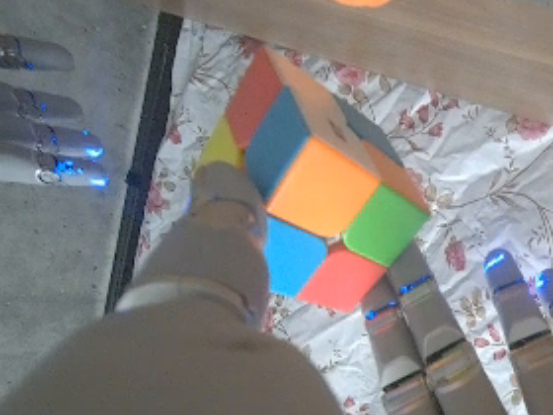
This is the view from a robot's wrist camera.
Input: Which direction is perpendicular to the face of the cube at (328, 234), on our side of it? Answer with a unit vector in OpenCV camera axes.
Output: (0.16, 0.62, -0.77)
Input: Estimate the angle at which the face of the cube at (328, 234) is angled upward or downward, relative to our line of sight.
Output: 42 deg down
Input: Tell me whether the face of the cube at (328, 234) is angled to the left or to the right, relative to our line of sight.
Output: Right
